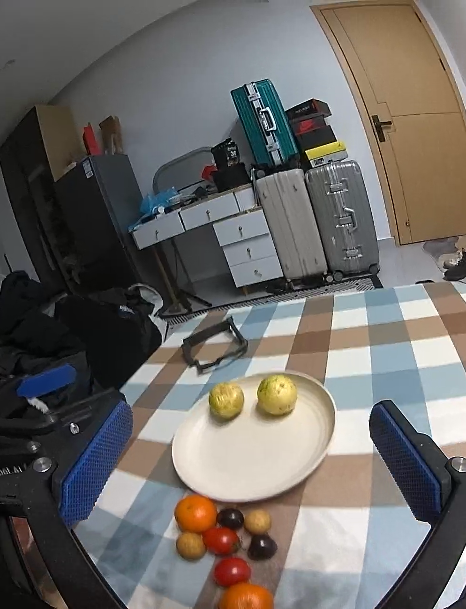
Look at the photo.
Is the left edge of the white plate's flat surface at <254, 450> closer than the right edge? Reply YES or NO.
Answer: NO
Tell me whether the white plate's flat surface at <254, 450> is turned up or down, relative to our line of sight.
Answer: up
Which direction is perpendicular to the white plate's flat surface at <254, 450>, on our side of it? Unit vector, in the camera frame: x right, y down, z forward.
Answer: x=-0.33, y=-0.87, z=-0.36
